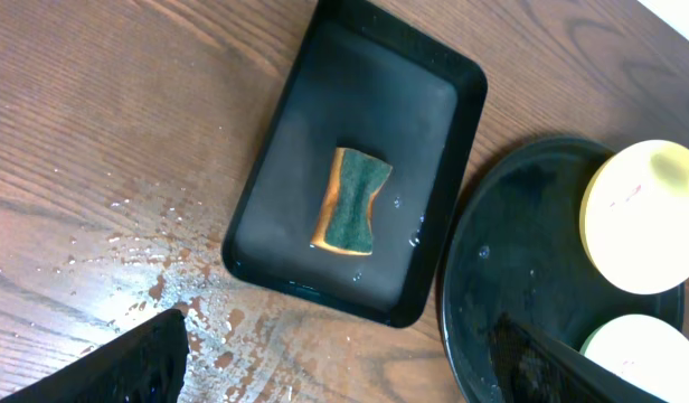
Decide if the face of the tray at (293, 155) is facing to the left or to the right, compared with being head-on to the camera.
Right.

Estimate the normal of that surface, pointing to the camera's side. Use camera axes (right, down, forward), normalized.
(0.31, -0.05, -0.95)

